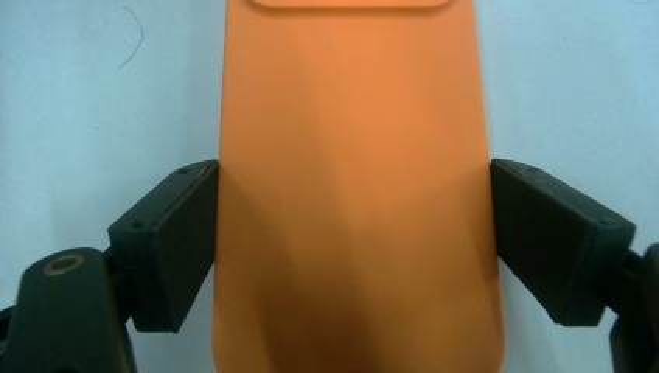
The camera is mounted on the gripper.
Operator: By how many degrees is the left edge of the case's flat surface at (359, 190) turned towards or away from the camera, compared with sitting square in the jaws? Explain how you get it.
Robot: Normal (right, down, forward): x=0.01, y=-0.14, z=-0.99
Line between the fingertips: x=1.00, y=0.01, z=0.01
Result: 0 deg
